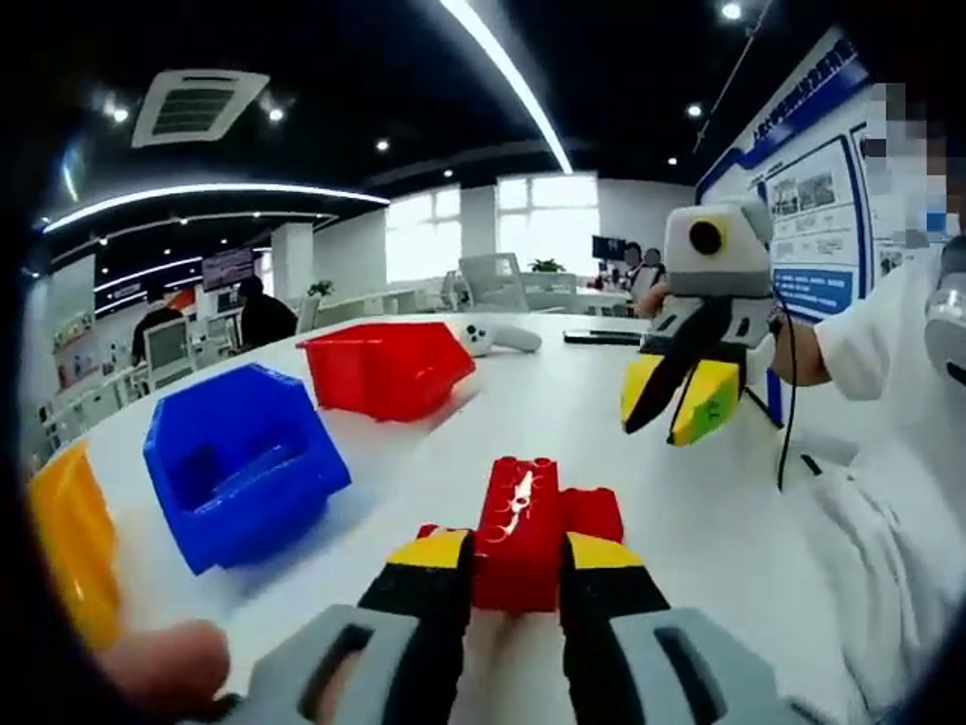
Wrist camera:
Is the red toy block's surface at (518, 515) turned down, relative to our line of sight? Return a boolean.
false
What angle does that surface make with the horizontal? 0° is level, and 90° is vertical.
4 deg
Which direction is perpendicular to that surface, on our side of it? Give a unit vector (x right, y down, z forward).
(0.03, -0.97, -0.26)
